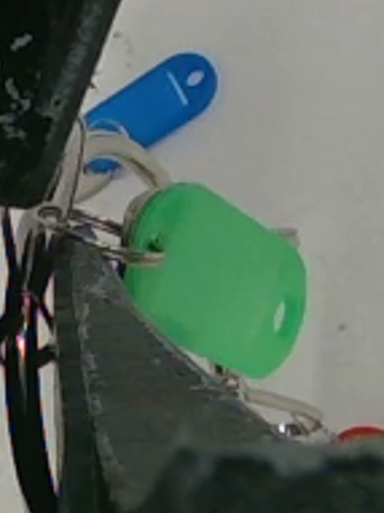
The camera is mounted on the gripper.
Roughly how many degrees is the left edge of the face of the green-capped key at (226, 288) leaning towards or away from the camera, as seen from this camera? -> 51 degrees towards
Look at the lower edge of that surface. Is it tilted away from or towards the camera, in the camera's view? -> away
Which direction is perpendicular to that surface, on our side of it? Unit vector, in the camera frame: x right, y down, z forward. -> x=0.75, y=0.15, z=-0.65
